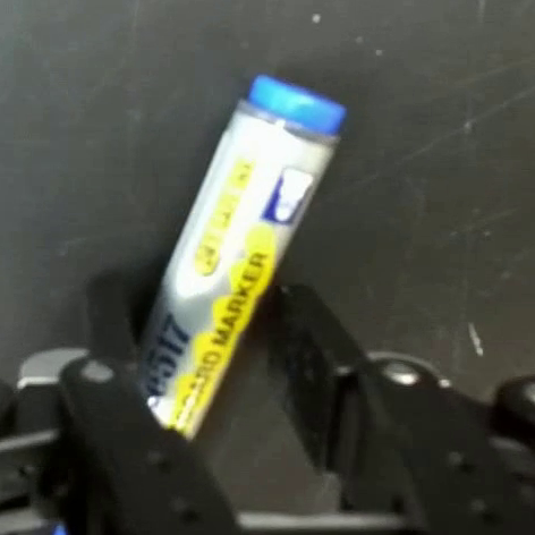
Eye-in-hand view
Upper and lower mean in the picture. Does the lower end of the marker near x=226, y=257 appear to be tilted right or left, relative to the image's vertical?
Left

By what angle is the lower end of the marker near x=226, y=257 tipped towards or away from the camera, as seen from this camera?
12° away

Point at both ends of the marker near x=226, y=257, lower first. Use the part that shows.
x=154, y=421 and x=301, y=88

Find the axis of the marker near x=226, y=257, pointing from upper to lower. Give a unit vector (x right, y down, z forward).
x=-0.40, y=0.90, z=0.19

